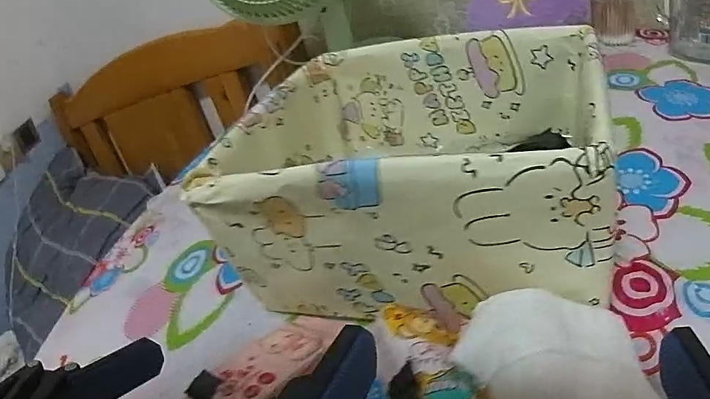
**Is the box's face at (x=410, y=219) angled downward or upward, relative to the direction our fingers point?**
down

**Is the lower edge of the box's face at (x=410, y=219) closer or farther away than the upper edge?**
farther away

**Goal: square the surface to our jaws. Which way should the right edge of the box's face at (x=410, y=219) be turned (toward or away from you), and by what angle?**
turn it 5 deg away from me

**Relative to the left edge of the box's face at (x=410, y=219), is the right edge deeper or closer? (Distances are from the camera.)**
closer

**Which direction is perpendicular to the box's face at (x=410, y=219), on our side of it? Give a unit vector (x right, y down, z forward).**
(-0.35, 0.62, -0.70)

